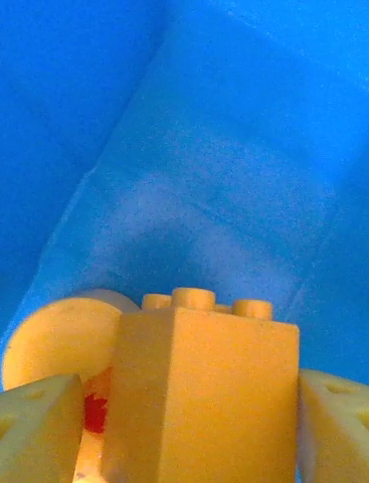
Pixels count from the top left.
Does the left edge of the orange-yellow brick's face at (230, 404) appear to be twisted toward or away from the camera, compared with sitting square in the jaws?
toward
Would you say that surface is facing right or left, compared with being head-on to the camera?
right
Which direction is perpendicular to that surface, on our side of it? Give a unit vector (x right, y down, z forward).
x=0.42, y=-0.18, z=-0.89
